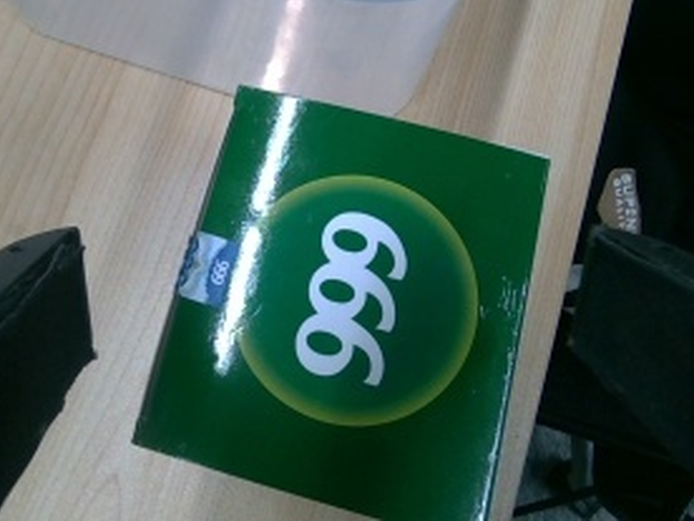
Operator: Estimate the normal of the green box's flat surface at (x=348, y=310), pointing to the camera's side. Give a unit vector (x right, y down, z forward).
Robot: [0.08, -0.15, -0.99]
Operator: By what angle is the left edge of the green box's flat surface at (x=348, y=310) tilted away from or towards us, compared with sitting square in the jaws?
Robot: 3 deg away
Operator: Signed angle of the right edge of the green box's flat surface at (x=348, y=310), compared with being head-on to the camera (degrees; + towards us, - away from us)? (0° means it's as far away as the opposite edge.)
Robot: -5
